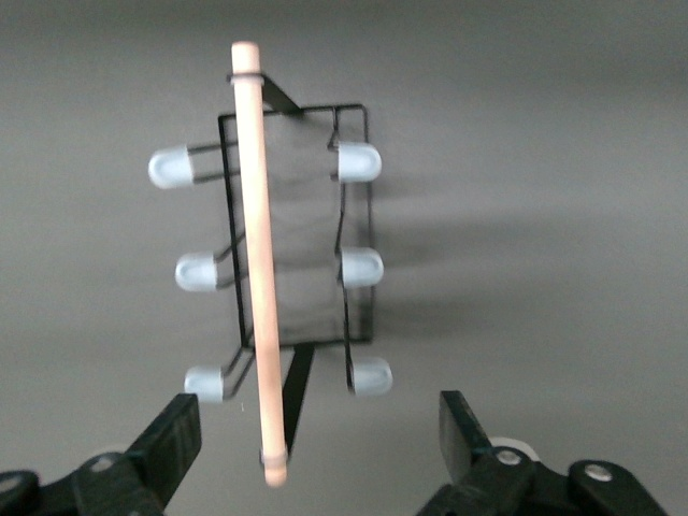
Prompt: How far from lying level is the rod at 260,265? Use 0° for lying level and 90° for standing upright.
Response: 1 deg

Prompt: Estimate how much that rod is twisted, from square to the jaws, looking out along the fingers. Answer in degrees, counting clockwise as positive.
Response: 0

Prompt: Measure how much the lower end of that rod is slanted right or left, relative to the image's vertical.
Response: right by 4 deg

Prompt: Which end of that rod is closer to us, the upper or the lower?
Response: the upper end

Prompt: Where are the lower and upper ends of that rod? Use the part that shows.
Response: 278,486 and 244,41

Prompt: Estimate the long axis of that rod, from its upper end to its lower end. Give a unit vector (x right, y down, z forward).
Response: (0.03, 0.98, 0.21)

